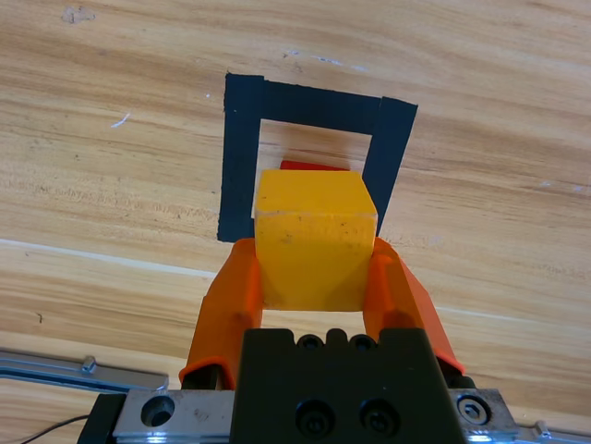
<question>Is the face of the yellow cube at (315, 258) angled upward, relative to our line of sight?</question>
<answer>Nope.</answer>
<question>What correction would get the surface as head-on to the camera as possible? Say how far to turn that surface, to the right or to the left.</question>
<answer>Turn it left by 3°.</answer>
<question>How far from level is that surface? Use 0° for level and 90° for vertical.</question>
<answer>3°.</answer>
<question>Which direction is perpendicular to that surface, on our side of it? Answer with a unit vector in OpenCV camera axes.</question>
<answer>(0.00, 0.44, -0.90)</answer>
